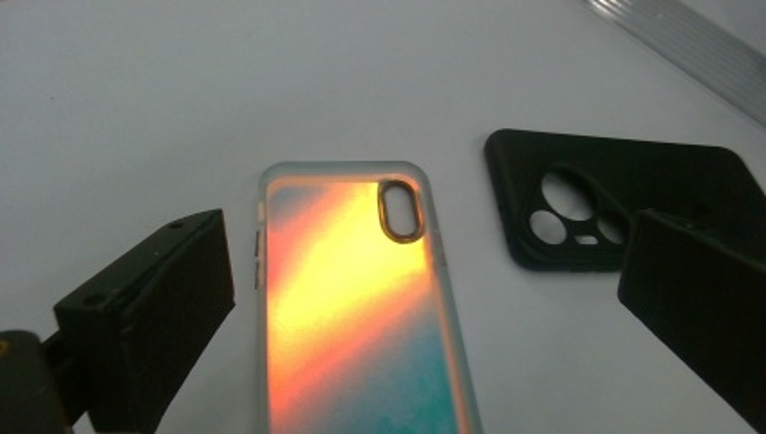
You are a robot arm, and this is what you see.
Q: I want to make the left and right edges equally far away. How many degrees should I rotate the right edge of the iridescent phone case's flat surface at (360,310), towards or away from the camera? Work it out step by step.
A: Normal (right, down, forward): x=0.19, y=-0.47, z=-0.86
Result: turn it 8° towards the camera
